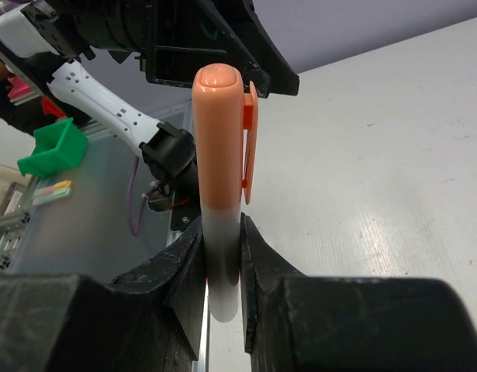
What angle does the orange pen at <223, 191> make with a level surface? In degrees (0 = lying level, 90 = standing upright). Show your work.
Ends: lower <221, 321>; upper <224, 64>
Axis, upper to lower (right, down, forward): (-0.04, 0.79, 0.61)
Up: (-0.34, -0.56, -0.76)
Result: 63°.
